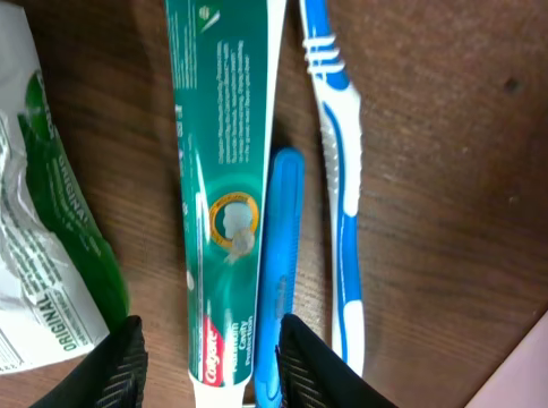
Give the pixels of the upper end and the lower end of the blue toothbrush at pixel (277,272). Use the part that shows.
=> (292,149) and (259,407)
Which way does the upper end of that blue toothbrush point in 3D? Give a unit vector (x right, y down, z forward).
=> (0.11, -0.96, -0.27)
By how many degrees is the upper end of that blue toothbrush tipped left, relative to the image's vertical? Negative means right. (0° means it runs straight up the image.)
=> -7
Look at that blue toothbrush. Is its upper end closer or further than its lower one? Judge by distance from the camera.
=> closer
